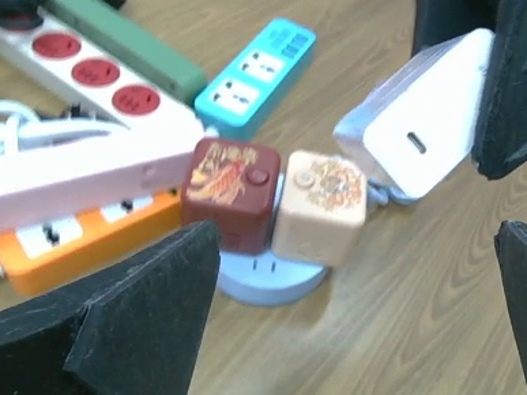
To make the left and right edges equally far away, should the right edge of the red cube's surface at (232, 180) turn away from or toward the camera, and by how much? turn it toward the camera by 4 degrees
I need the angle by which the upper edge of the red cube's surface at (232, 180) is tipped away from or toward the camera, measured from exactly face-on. away from the camera by 36 degrees
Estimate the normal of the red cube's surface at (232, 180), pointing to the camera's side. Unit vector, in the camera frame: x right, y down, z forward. x=0.10, y=-0.56, z=-0.82
